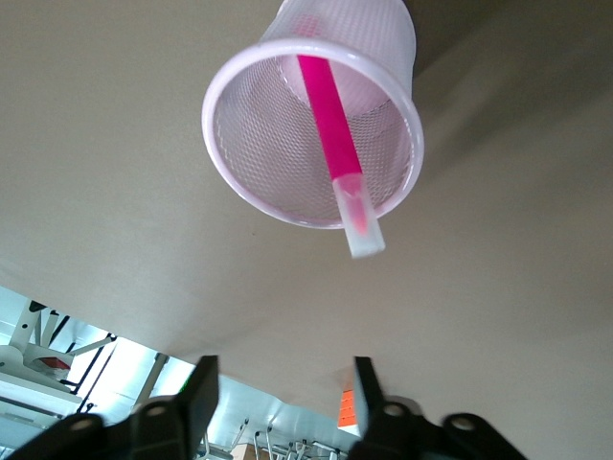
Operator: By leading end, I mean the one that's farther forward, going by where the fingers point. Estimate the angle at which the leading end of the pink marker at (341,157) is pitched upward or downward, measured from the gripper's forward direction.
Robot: Up by 71°.
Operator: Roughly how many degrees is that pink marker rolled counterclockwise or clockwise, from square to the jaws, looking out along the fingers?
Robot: CCW by 13°.
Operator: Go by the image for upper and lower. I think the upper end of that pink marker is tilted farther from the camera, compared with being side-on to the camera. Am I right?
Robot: Yep.
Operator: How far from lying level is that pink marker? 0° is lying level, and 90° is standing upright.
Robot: 55°.
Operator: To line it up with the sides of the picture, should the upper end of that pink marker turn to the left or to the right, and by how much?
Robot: Turn it right by 16°.
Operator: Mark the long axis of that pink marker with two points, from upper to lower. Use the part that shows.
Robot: (311,51) and (368,255)
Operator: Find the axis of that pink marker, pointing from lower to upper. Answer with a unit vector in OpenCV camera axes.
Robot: [-0.22, -0.94, 0.26]
